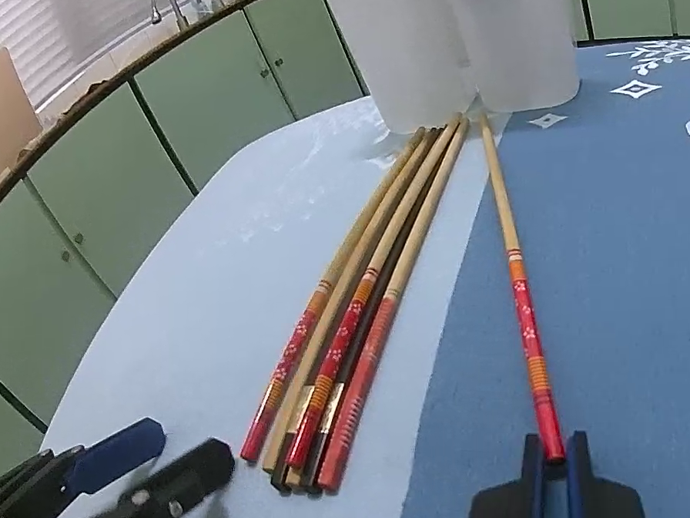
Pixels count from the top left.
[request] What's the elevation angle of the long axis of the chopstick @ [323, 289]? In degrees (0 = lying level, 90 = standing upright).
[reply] 1 deg.
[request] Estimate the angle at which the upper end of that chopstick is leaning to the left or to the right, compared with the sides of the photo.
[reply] To the right by 28 deg.
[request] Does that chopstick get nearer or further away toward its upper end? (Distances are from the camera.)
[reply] Further away.
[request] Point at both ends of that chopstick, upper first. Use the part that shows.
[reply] [422, 128] and [246, 461]
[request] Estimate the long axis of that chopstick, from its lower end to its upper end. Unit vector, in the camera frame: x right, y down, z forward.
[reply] (0.39, -0.69, 0.61)
